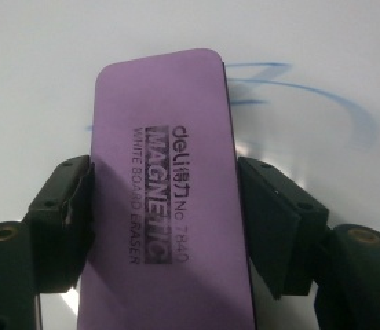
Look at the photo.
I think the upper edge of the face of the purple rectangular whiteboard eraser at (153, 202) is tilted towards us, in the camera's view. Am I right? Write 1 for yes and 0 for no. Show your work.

Normal (right, down, forward): x=-0.09, y=-0.32, z=-0.94
Result: 0

